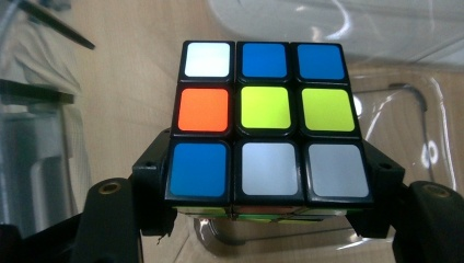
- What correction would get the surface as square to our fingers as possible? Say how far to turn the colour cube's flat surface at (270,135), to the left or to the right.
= turn it right by 1°
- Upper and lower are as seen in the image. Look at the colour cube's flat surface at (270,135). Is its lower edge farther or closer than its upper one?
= closer
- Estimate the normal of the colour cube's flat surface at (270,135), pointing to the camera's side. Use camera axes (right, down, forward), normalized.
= x=-0.01, y=-0.39, z=-0.92
